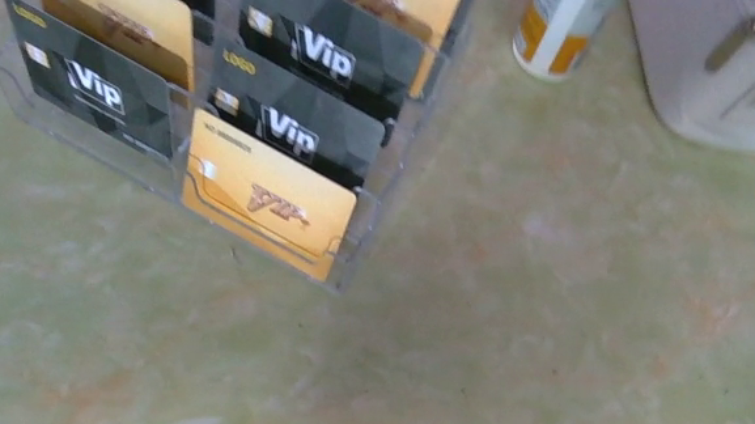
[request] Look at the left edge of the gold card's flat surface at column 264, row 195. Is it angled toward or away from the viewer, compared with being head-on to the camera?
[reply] Away
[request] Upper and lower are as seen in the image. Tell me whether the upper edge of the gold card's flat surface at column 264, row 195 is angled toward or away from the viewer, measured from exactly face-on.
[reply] Toward
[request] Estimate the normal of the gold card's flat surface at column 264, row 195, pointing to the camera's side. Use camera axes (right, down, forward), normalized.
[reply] (-0.36, 0.38, -0.85)
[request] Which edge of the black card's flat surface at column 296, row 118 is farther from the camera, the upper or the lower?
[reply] Lower
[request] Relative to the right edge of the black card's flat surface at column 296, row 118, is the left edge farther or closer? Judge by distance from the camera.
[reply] Farther
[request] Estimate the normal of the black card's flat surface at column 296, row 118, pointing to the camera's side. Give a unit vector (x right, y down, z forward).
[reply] (-0.34, 0.34, -0.88)
